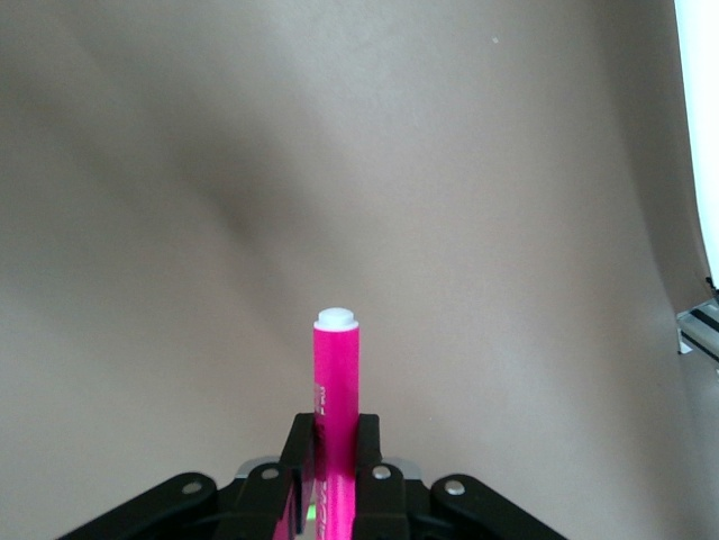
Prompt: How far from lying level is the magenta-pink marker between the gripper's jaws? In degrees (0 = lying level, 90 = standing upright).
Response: 19°.

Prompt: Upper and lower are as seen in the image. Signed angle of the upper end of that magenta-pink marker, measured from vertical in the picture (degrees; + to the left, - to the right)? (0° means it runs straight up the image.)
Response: -1

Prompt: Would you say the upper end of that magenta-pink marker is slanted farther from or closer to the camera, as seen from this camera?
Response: Closer to the camera.

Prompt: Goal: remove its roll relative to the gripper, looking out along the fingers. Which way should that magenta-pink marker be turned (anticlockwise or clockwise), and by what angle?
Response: Turn it 2° anticlockwise.

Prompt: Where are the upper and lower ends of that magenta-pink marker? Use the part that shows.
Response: (337, 307) and (334, 539)

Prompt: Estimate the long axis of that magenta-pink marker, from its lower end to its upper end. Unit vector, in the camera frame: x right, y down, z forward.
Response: x=0.02, y=-0.99, z=-0.12

